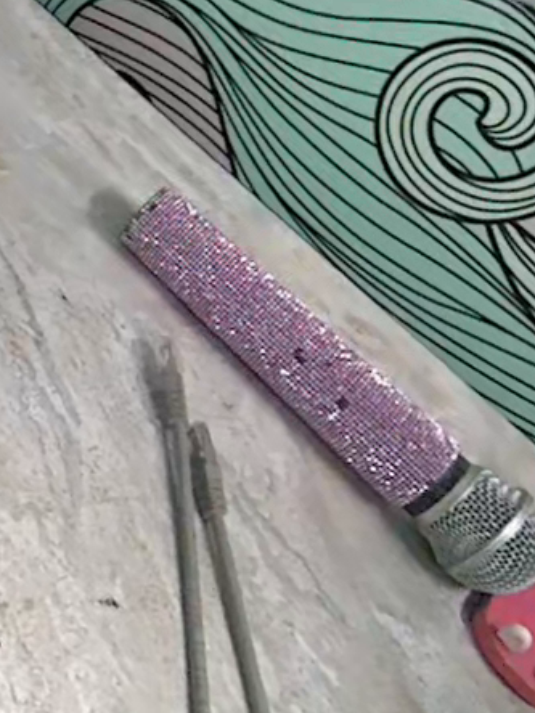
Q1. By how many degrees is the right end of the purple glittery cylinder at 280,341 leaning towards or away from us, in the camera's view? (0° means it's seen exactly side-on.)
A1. 2° away

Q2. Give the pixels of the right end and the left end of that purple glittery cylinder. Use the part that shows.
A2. 436,488 and 140,210

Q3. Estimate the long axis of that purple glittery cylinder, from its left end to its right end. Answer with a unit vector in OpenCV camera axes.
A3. (0.72, 0.69, 0.03)

